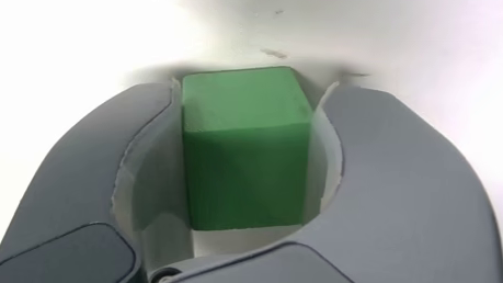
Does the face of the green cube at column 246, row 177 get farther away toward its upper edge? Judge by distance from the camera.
No.
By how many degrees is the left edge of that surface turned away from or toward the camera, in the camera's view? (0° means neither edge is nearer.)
5° toward.
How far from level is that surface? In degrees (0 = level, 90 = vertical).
4°.
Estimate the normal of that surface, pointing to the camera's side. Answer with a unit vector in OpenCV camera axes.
(0.09, 0.44, -0.89)
